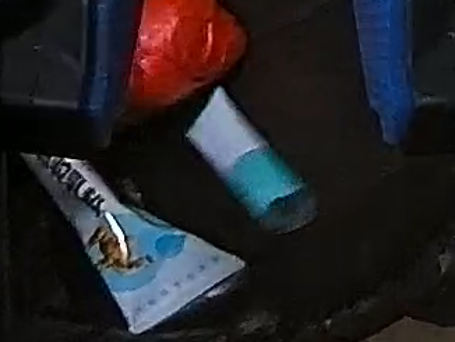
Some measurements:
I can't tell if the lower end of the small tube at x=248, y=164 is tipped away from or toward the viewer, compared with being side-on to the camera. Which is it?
Toward the viewer
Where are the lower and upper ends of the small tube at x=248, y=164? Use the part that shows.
x=301, y=226 and x=196, y=101
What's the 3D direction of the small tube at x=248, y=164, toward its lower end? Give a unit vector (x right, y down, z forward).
[0.55, 0.74, -0.40]
